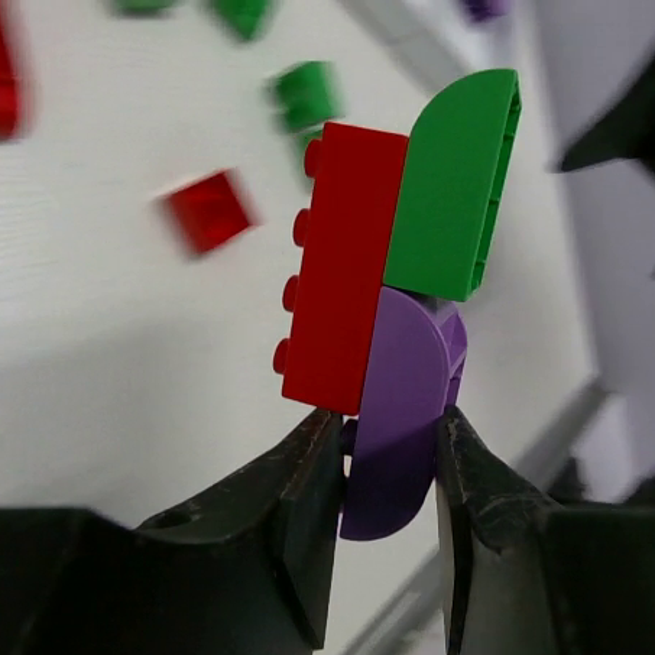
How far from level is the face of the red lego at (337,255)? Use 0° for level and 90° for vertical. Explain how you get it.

Normal (right, down, forward): x=-0.29, y=0.15, z=-0.95
Up: x=0.72, y=-0.11, z=-0.68
Result: 65°

